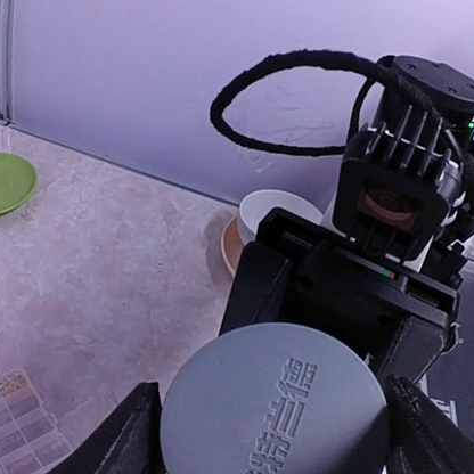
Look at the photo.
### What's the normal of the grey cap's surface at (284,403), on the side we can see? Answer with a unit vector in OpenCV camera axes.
(-0.01, -0.45, -0.89)

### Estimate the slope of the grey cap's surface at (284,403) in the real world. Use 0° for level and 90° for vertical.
25 deg

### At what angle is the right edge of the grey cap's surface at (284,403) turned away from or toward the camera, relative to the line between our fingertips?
4 deg away from the camera

